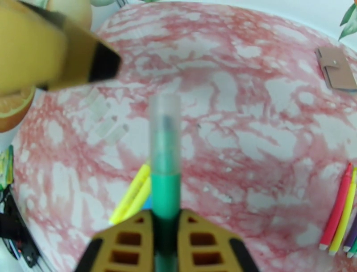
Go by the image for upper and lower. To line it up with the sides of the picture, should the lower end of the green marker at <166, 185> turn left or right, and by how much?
0 degrees.
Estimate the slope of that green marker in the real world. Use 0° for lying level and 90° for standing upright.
26 degrees.
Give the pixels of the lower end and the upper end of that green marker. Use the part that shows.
<166, 271> and <166, 95>
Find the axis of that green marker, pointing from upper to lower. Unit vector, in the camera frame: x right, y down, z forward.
(-0.01, 1.00, 0.03)
